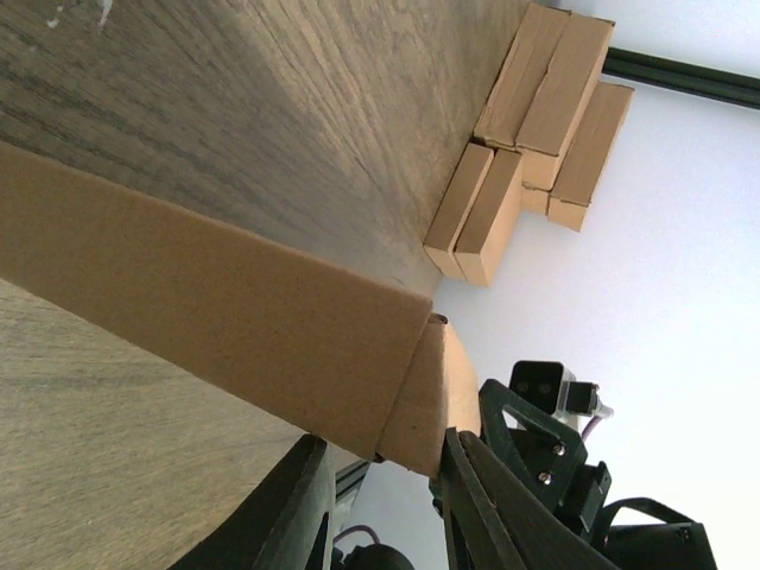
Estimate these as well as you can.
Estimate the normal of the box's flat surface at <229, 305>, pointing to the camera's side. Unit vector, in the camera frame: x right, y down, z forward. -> [-0.23, -0.25, -0.94]
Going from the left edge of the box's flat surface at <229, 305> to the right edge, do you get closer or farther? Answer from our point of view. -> closer
